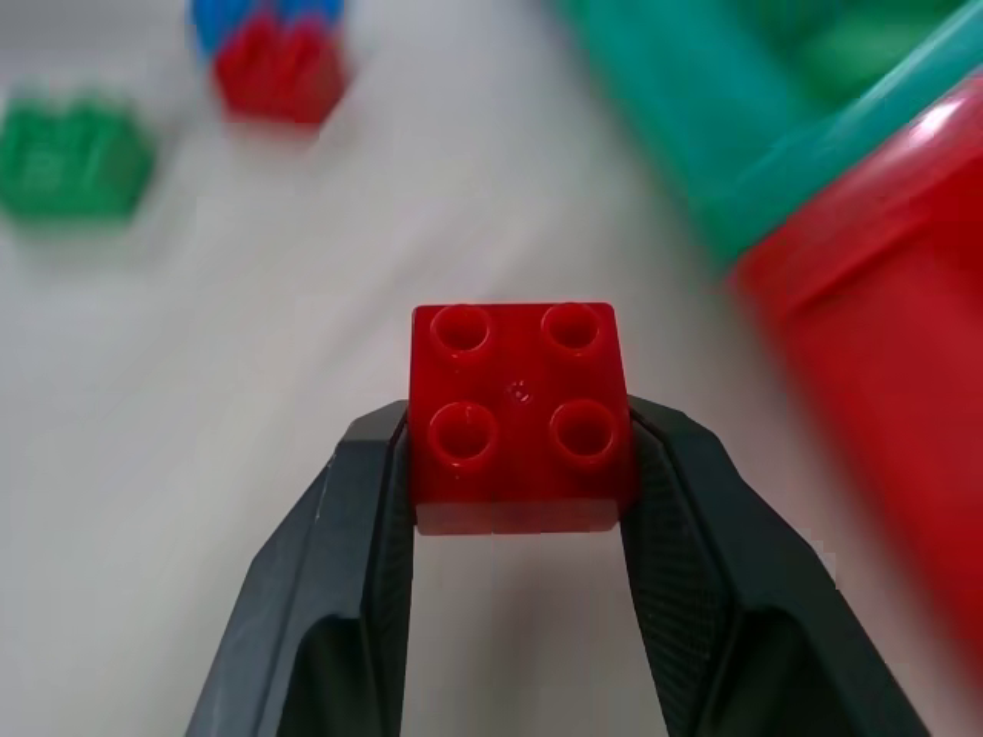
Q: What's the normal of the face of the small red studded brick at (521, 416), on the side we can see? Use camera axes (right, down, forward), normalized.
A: (-0.02, -0.42, -0.91)
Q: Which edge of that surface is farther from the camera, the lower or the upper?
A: Upper.
